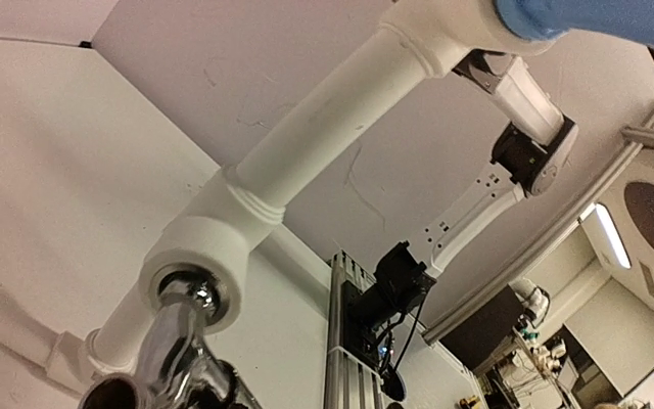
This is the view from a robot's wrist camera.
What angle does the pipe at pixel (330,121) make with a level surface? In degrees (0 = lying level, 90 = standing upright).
86 degrees.

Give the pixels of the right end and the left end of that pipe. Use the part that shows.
(411,49) and (253,197)

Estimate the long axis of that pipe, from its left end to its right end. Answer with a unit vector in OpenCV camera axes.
(0.72, -0.67, -0.17)

